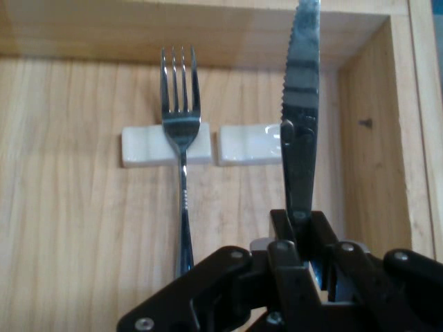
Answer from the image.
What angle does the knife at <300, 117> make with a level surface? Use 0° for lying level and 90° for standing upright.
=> 25 deg.
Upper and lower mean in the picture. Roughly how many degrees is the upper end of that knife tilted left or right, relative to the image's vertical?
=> Right by 2 deg.
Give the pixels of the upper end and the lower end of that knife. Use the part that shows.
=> <304, 0> and <297, 226>
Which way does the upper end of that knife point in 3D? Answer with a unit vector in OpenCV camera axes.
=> x=0.00, y=-0.99, z=-0.17
